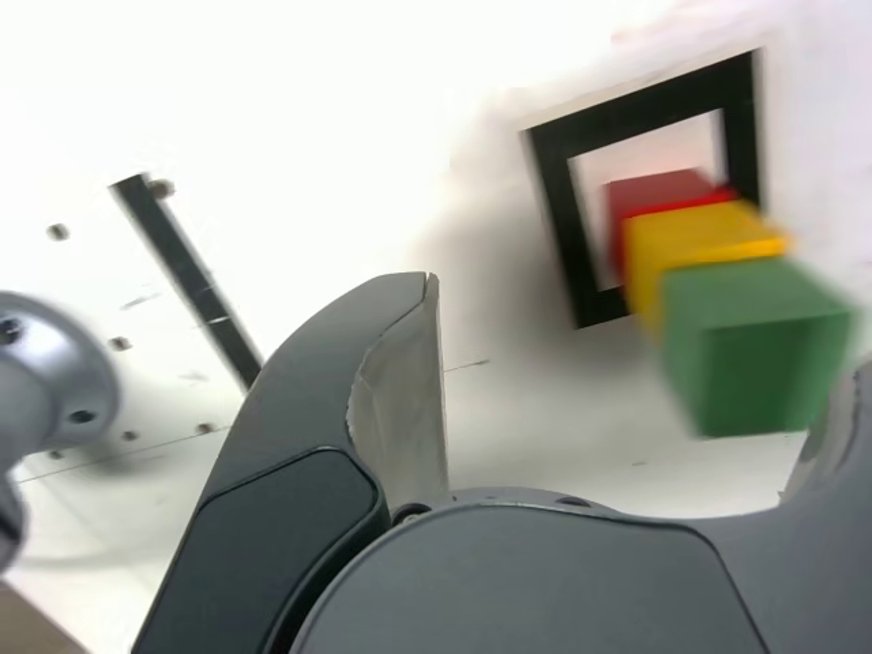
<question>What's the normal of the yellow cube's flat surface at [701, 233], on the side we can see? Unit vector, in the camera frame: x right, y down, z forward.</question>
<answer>(-0.23, -0.84, -0.49)</answer>
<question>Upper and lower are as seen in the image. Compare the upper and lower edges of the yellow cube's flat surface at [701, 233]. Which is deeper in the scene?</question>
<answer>Upper</answer>
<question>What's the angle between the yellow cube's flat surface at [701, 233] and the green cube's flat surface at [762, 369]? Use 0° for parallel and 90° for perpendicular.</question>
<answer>87 degrees</answer>
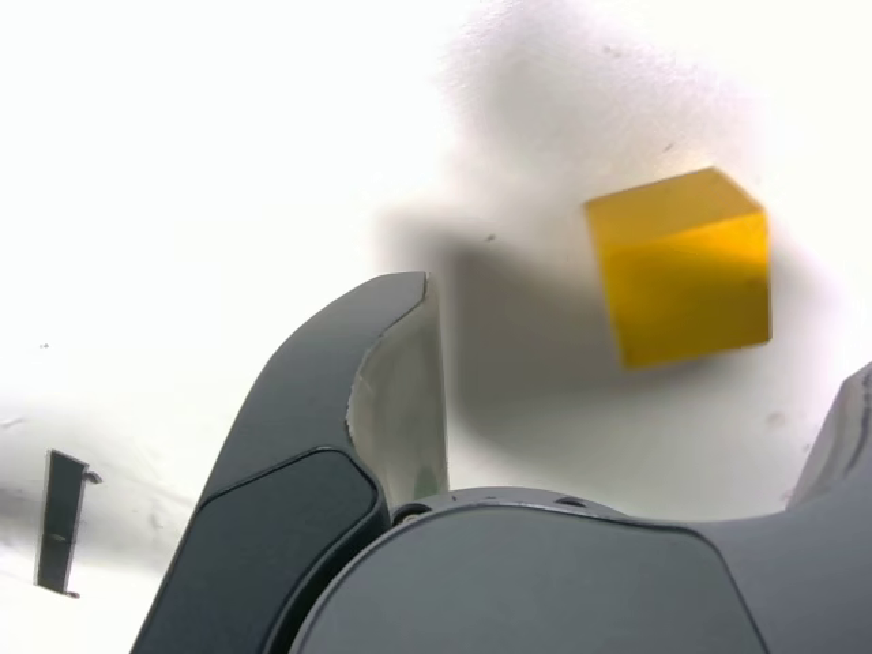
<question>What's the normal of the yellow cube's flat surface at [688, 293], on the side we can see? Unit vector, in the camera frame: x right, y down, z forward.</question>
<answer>(-0.12, 0.50, -0.86)</answer>
